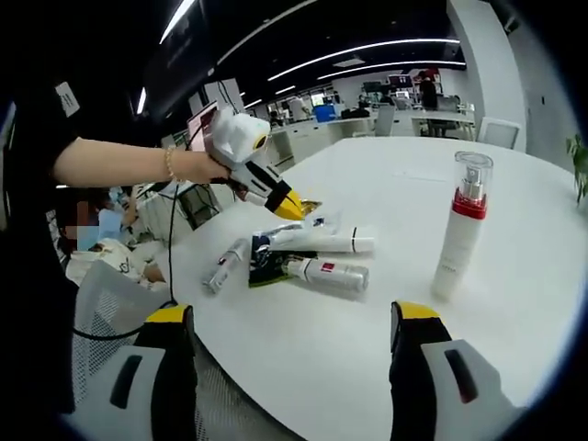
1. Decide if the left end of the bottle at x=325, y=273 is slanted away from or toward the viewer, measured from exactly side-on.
Away
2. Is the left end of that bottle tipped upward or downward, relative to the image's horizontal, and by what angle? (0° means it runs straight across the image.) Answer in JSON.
{"direction": "up", "degrees": 12}
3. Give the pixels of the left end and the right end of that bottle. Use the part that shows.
x=283, y=263 and x=368, y=282
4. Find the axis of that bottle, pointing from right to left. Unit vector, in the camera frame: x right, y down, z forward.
x=-0.81, y=-0.07, z=0.58
